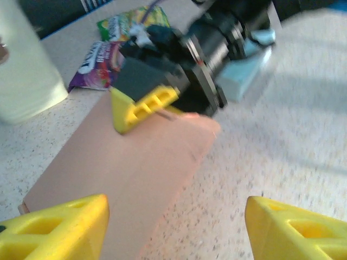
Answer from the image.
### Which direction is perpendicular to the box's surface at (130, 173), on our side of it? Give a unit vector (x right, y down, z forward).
[-0.40, -0.45, -0.80]

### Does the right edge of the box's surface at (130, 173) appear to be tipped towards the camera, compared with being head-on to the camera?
Yes.

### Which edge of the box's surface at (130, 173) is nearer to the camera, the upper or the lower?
Lower.

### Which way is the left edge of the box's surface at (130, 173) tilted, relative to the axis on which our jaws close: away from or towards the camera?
Away.

